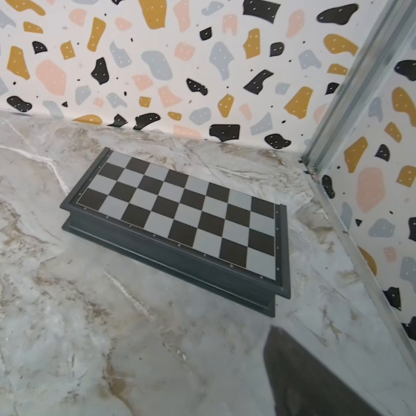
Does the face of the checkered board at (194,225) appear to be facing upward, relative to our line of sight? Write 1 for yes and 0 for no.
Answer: 1
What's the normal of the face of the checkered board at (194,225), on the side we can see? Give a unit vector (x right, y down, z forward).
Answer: (0.26, -0.70, -0.67)
